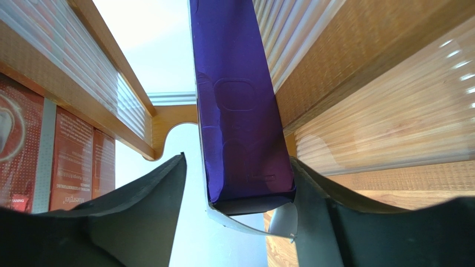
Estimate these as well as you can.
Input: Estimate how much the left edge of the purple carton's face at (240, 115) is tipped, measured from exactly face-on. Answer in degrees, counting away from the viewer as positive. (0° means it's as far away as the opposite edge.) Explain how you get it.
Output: Normal (right, down, forward): x=0.10, y=-0.41, z=-0.91
Result: -7
